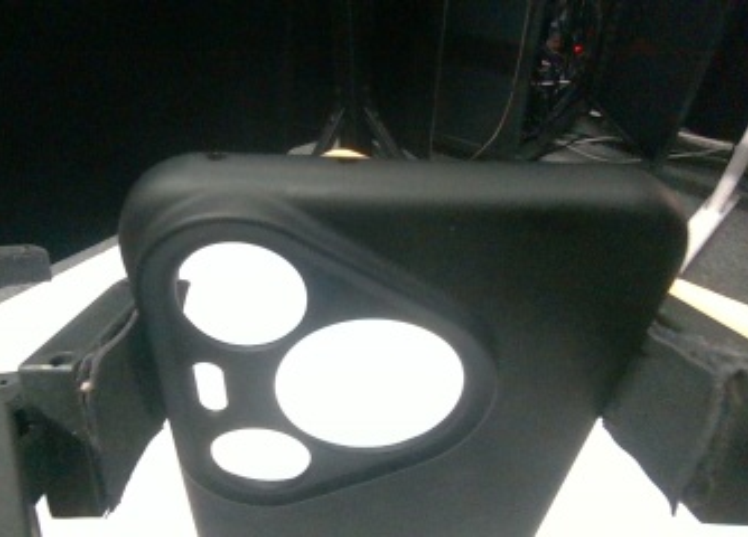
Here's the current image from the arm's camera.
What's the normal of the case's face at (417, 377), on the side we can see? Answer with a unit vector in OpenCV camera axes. (0.07, 0.46, -0.88)
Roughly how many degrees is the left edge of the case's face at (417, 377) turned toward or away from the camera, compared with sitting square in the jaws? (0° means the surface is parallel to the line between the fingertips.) 1 degree away from the camera
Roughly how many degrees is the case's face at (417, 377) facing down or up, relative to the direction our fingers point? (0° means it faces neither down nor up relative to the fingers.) 10 degrees down
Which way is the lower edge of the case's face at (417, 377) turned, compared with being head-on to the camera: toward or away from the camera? away from the camera
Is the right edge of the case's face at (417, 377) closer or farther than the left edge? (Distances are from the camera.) farther
